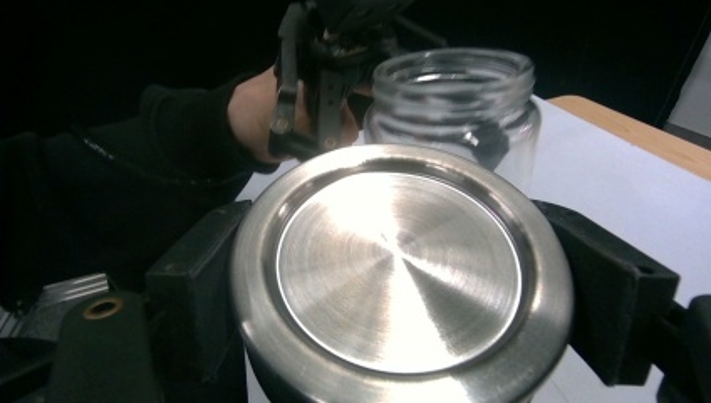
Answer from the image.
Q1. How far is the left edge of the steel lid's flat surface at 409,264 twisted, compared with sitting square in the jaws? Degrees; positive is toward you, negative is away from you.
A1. -1

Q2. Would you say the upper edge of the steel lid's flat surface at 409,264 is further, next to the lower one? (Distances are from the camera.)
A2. Yes.

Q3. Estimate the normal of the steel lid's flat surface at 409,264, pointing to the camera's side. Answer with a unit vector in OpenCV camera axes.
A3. [-0.01, -0.64, -0.77]

